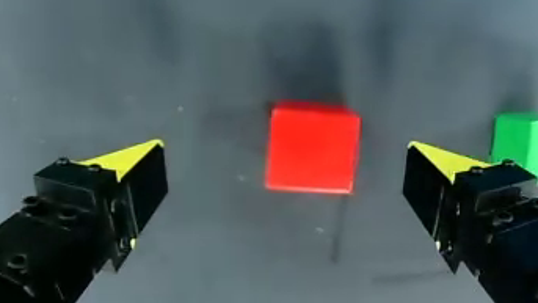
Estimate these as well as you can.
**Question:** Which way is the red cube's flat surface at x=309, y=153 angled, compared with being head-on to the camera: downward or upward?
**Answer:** downward

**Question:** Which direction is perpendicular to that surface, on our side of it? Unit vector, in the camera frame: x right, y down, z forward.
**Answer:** (-0.08, 0.23, -0.97)

